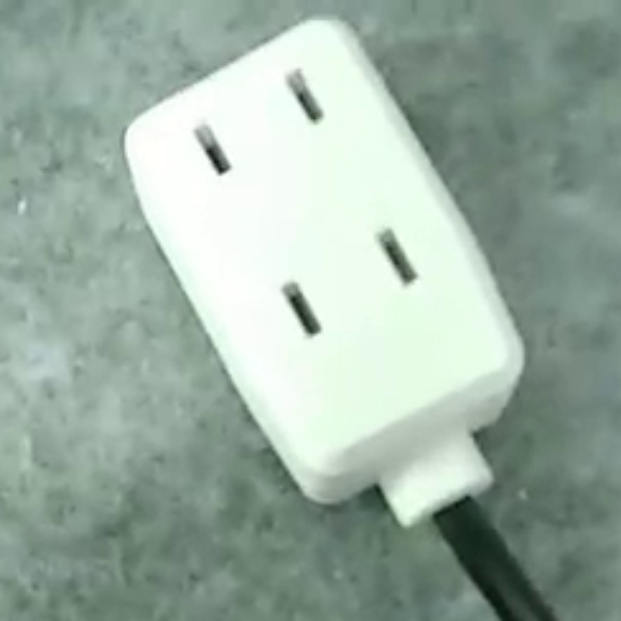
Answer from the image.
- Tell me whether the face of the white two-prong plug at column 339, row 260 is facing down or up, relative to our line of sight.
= up
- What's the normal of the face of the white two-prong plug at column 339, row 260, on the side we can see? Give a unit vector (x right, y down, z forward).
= [-0.06, -0.34, -0.94]
